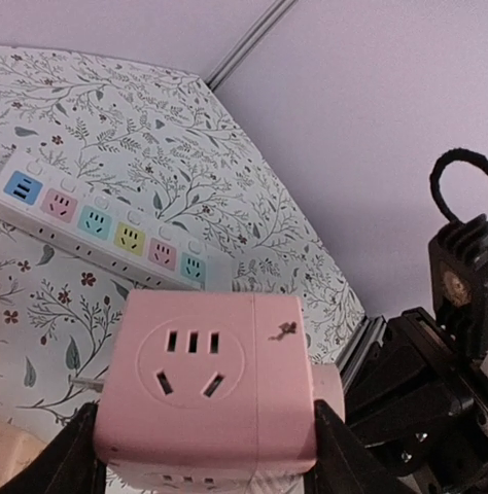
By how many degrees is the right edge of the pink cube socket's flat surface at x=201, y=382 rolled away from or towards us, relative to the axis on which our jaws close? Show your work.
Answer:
Normal (right, down, forward): [0.08, -0.68, -0.73]
Line between the fingertips: [0.99, 0.00, 0.12]
Result: 0°
